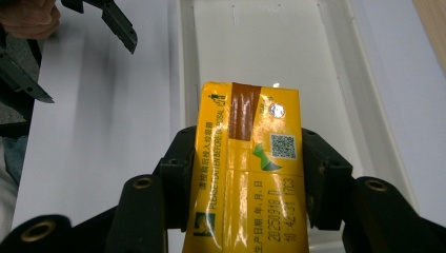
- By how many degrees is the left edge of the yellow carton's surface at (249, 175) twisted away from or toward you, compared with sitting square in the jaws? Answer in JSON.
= {"direction": "none", "degrees": 0}
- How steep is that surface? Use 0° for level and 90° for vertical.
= 4°
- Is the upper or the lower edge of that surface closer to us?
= The lower edge
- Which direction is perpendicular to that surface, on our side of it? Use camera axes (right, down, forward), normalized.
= [0.01, -0.37, -0.93]
